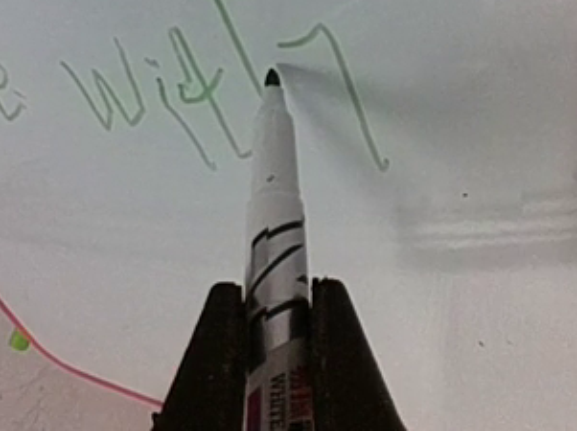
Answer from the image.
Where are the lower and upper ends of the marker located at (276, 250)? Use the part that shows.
(278, 430) and (274, 69)
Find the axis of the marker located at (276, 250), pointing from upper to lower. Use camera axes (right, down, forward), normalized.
[0.02, 0.72, -0.69]
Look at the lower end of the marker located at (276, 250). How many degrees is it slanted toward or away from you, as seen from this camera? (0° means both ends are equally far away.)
45° toward
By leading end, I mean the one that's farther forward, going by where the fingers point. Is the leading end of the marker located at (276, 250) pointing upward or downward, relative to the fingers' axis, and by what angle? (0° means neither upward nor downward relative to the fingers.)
1° down
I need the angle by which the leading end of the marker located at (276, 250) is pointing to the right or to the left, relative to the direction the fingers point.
1° left
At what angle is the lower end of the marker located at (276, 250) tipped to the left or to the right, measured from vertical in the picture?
1° right
